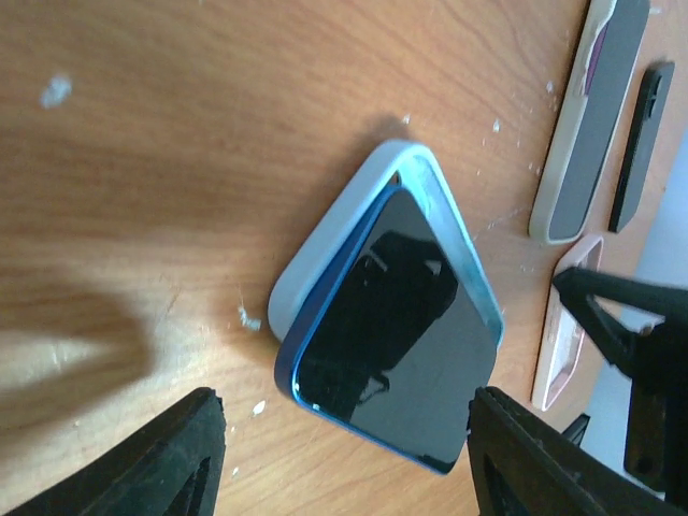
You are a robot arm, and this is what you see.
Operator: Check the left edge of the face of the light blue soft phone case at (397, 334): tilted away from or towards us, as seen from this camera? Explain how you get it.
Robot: Normal (right, down, forward): [0.74, 0.17, -0.65]
Result: towards
